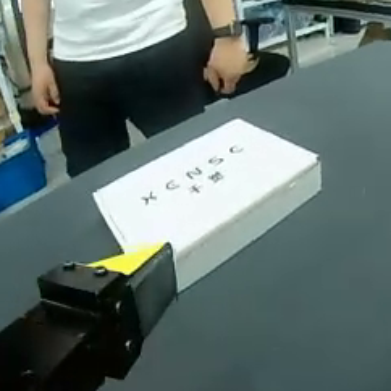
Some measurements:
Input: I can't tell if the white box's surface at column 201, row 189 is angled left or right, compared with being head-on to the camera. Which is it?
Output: Left
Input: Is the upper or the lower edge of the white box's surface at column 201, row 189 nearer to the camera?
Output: Lower
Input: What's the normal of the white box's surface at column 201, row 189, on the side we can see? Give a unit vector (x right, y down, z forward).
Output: [-0.24, -0.75, -0.61]
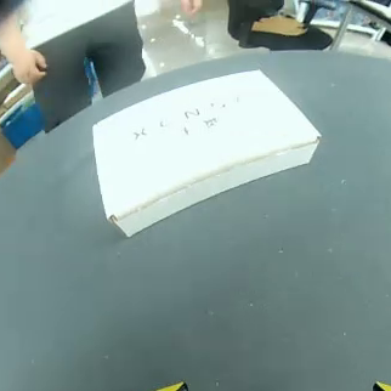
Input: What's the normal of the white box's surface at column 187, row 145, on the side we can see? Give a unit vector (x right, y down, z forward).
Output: [-0.13, -0.52, -0.84]
